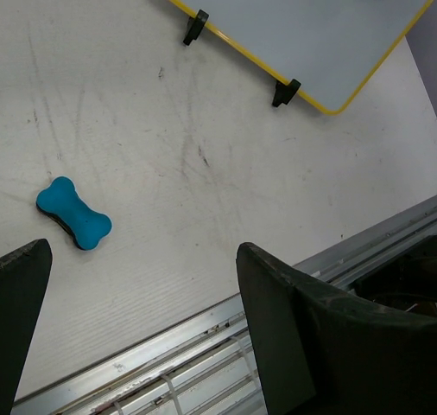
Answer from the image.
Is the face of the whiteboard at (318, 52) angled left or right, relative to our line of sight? right
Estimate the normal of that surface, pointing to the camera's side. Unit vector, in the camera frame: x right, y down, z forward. [0.19, 0.33, -0.93]
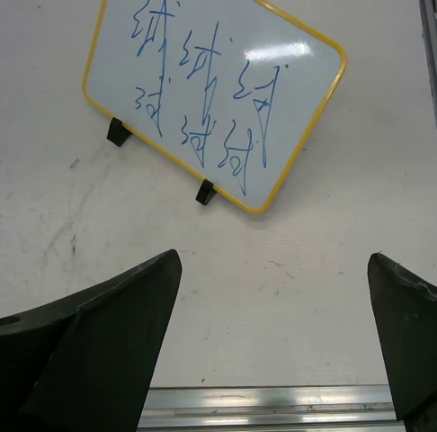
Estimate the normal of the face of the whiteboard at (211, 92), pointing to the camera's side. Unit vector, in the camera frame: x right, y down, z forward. [-0.50, 0.26, -0.82]
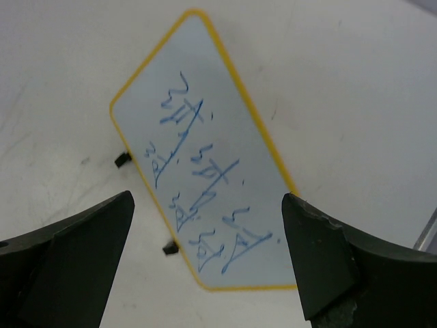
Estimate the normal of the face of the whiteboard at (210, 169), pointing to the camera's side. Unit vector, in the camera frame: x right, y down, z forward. [-0.60, 0.30, -0.74]
